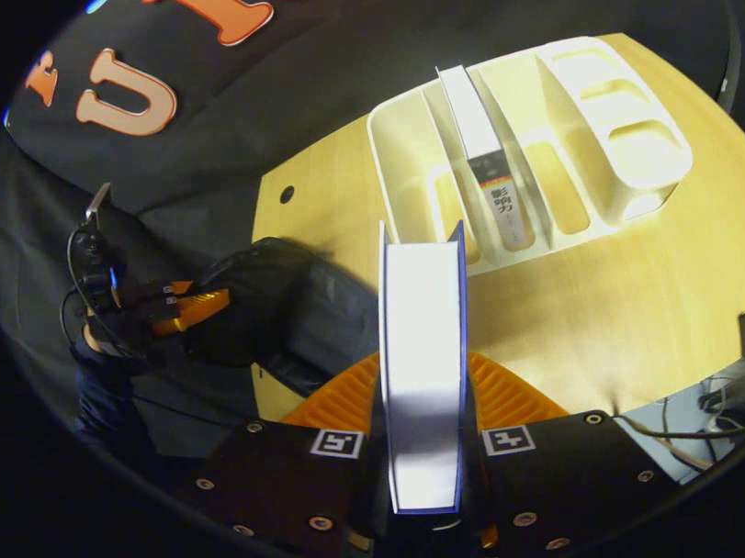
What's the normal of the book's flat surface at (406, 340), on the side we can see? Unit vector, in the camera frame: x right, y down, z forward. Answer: x=-0.21, y=-0.12, z=-0.97
